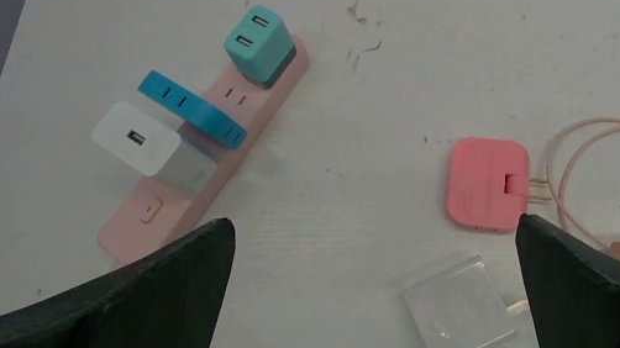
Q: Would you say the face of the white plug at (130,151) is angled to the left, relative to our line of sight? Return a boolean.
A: True
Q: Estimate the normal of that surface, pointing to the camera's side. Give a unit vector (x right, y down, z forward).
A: x=-0.23, y=-0.26, z=-0.94
